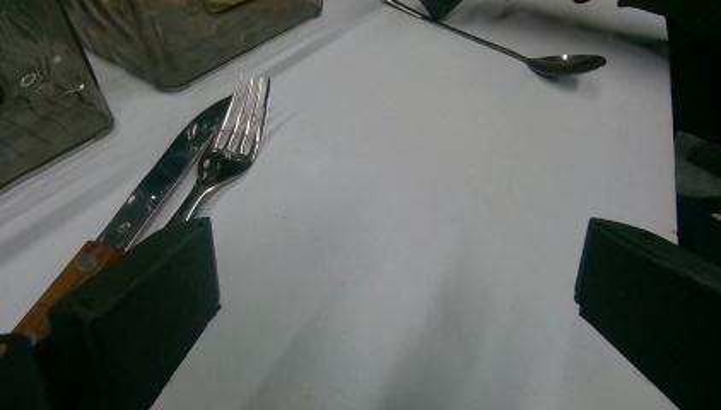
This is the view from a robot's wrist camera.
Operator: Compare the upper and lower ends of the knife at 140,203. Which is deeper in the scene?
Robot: The upper end.
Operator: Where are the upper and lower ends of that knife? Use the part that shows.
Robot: 229,98 and 27,337
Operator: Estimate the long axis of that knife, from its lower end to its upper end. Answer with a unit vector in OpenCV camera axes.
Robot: (0.16, -0.69, 0.70)
